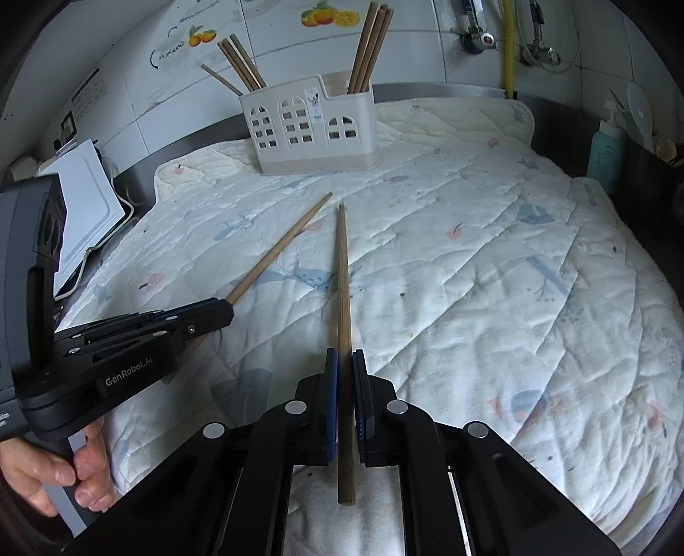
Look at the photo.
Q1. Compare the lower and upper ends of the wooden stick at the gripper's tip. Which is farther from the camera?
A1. upper

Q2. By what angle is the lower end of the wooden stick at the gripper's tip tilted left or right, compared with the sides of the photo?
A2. 1° right

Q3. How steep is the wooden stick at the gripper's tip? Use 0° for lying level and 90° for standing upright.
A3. 2°

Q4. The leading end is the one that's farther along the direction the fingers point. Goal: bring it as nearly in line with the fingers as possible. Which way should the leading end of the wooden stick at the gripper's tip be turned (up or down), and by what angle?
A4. turn it 29° down

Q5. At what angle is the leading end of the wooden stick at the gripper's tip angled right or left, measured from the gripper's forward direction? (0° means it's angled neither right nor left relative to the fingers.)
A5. 1° left

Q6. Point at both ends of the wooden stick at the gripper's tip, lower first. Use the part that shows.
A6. 348,505 and 341,204

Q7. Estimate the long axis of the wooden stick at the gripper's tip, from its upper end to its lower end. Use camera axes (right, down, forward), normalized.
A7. x=0.01, y=0.65, z=-0.76

